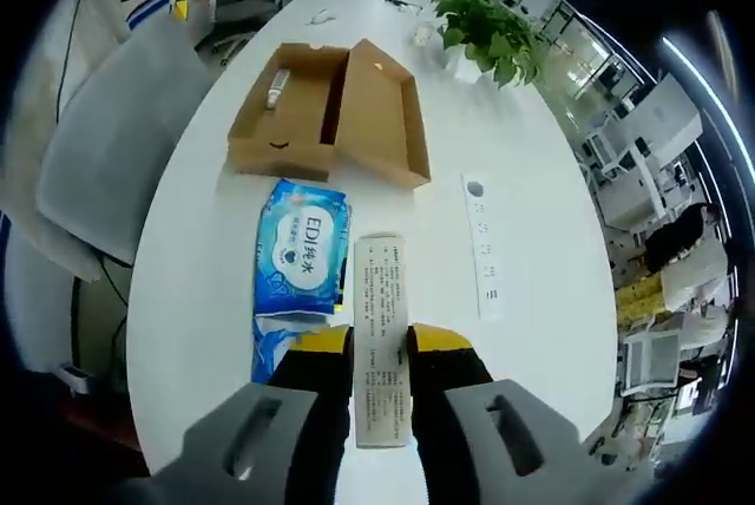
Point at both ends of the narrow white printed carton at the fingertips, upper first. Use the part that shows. 378,234 and 380,448
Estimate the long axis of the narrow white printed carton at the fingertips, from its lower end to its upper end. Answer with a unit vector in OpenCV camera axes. [-0.01, -0.95, 0.31]
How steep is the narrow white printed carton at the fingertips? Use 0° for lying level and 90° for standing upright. 1°
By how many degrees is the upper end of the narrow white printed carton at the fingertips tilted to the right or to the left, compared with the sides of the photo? 0°
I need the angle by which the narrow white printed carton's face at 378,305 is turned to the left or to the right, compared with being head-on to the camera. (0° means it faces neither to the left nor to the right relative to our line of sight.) 1° to the right
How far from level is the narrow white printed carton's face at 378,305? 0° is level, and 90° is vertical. 15°
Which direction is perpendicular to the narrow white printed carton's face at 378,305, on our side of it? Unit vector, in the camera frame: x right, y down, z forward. [0.01, -0.38, -0.92]
